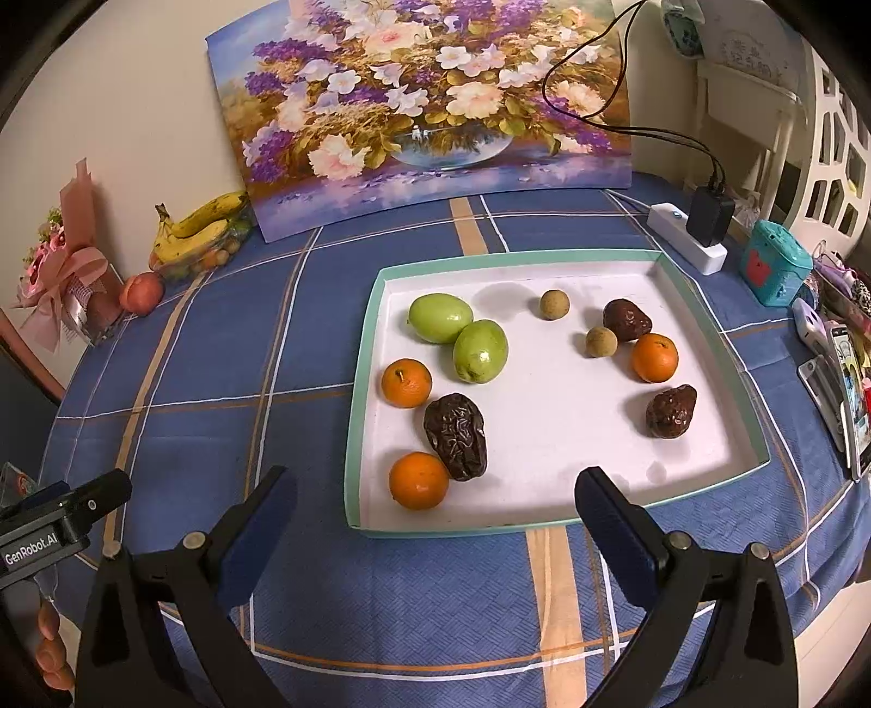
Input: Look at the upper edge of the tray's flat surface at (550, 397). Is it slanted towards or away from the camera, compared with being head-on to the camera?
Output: away
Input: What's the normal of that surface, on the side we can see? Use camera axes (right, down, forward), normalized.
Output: (-0.15, -0.61, -0.78)
